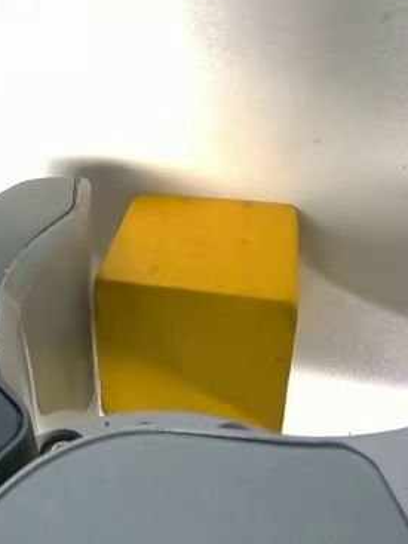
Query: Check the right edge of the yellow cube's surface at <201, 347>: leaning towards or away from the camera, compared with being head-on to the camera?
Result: Towards the camera
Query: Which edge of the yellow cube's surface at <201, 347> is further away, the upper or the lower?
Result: The lower edge
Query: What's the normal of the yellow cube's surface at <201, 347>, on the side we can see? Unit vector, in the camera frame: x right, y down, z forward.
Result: (-0.14, 0.46, -0.88)
